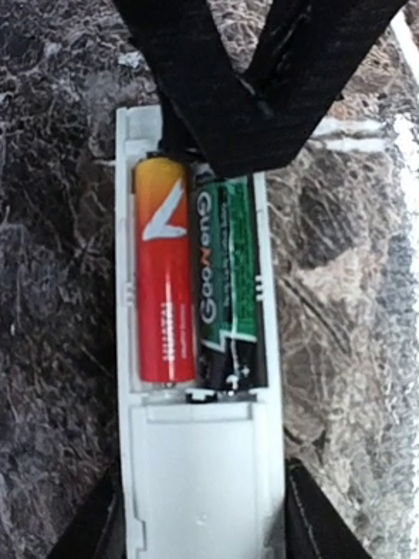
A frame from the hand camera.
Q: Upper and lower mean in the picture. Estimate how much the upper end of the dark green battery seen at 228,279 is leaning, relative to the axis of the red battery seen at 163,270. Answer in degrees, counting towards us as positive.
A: -2
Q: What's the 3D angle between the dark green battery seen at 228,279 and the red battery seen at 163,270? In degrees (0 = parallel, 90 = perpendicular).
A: 4°
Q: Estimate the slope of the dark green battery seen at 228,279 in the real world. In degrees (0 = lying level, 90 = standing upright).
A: 0°
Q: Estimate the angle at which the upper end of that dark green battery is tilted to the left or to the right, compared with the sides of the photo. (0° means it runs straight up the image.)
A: 1° to the left
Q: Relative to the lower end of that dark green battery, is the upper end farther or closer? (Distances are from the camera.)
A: farther
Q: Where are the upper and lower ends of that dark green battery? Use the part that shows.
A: 226,168 and 228,390
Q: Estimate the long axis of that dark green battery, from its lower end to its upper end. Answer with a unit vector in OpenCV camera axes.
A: x=0.00, y=-0.99, z=0.15
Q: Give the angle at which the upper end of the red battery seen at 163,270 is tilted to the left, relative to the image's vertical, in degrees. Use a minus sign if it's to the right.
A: 3
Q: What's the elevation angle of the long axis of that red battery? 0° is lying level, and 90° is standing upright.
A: 2°
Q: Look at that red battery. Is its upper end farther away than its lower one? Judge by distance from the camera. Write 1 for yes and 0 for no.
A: 1
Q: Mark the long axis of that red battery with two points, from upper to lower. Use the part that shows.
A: 157,157 and 171,383
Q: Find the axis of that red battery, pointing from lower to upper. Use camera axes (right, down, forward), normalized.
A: x=-0.08, y=-0.99, z=0.13
